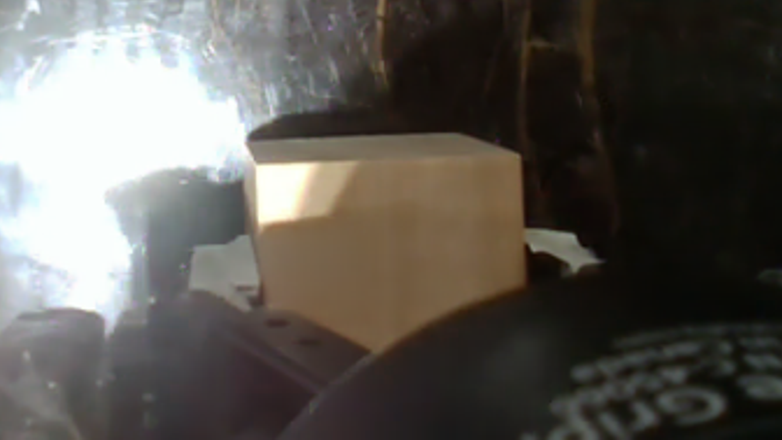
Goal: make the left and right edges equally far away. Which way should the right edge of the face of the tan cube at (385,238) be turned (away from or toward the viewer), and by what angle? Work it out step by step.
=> Normal (right, down, forward): [0.17, 0.08, -0.98]
Result: Turn it 9° toward the viewer
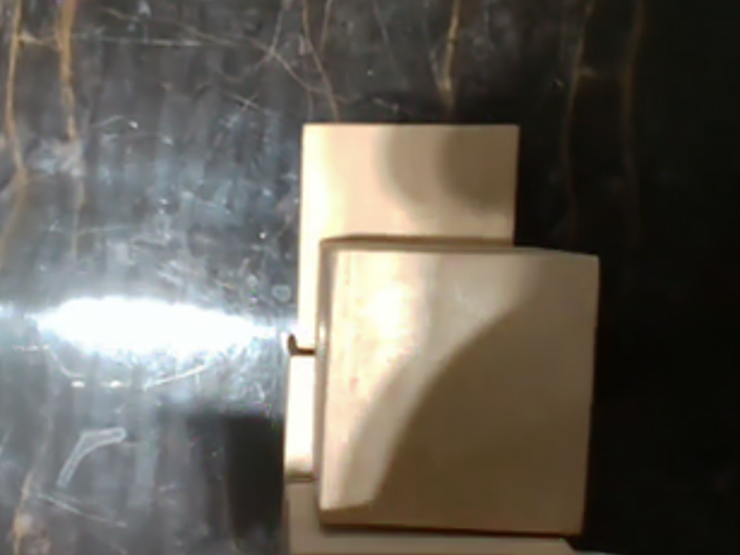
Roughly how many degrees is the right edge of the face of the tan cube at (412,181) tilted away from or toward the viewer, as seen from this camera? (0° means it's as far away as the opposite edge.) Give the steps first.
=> Normal (right, down, forward): [0.08, 0.02, -1.00]
Result: 7° away from the viewer
